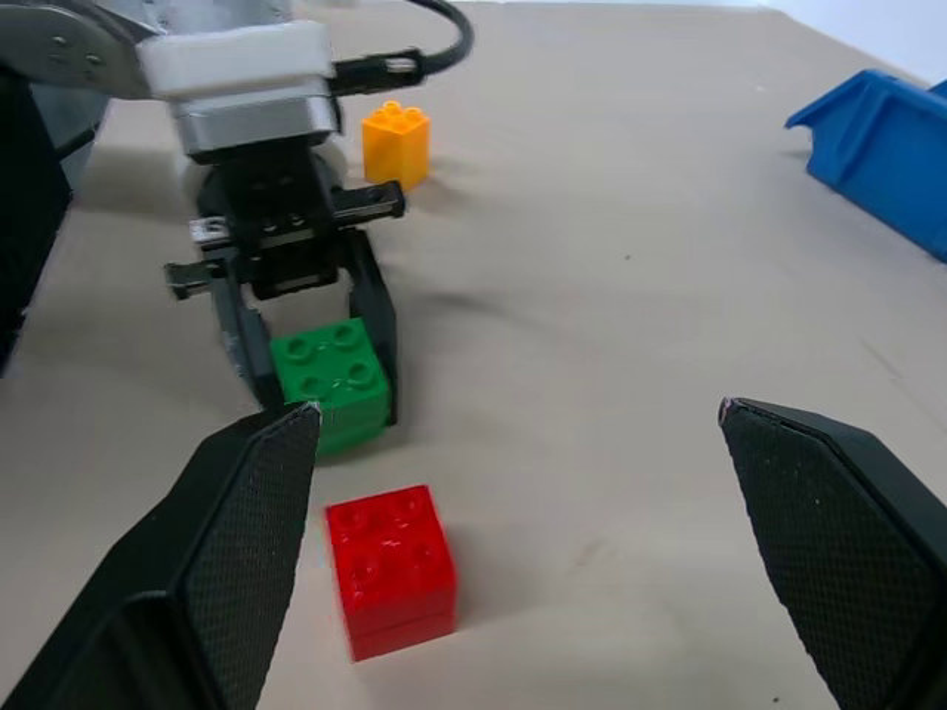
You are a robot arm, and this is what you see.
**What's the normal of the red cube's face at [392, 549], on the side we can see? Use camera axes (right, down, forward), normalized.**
(0.06, -0.67, -0.74)

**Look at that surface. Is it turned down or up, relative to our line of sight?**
Up.

